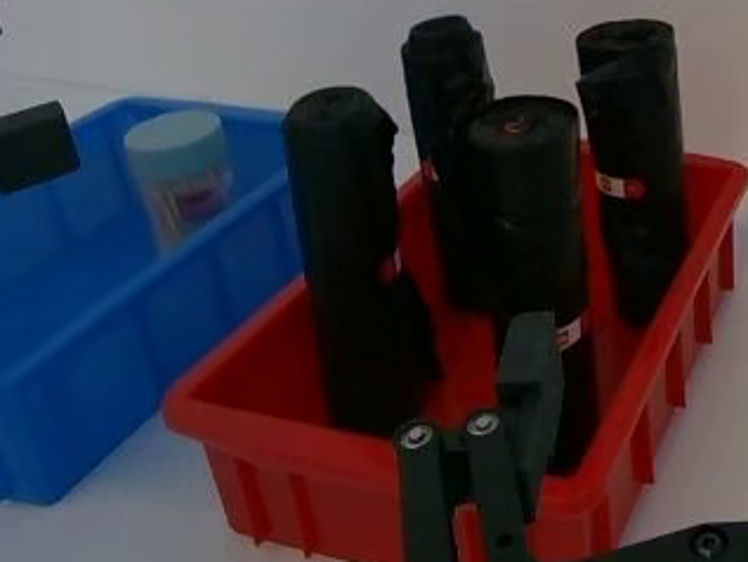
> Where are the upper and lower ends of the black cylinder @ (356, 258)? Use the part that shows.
(326, 88) and (388, 435)
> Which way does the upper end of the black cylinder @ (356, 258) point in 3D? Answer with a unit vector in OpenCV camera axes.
[-0.16, -0.79, -0.59]
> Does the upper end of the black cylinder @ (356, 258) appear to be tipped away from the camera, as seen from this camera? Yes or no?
No
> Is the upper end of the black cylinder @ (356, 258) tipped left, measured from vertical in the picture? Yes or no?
Yes
